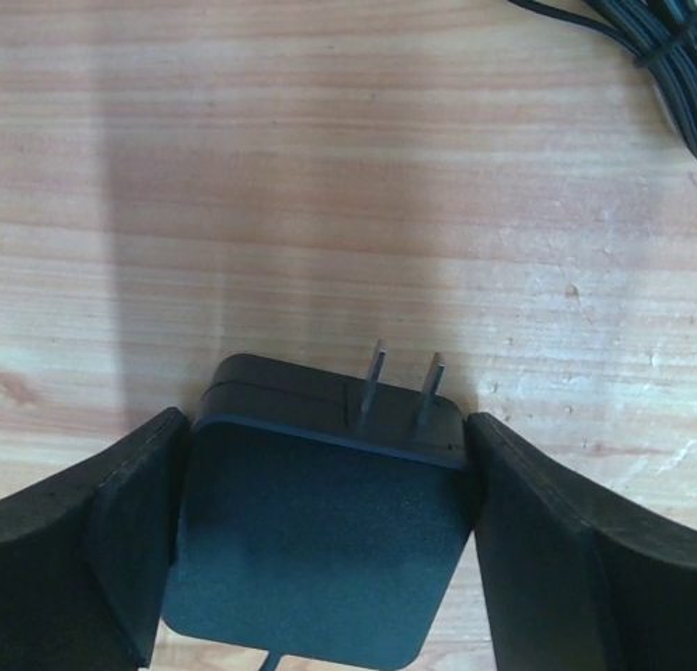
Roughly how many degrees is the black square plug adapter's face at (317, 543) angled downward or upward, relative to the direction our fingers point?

upward by 28°

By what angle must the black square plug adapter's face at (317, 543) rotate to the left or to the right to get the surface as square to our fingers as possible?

0°

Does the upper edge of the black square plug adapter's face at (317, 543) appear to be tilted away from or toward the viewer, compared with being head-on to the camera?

toward the viewer

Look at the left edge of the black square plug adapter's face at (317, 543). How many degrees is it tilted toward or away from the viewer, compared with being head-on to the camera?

away from the viewer by 3°

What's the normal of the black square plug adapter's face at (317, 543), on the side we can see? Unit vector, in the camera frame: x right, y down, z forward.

x=0.00, y=0.36, z=-0.93

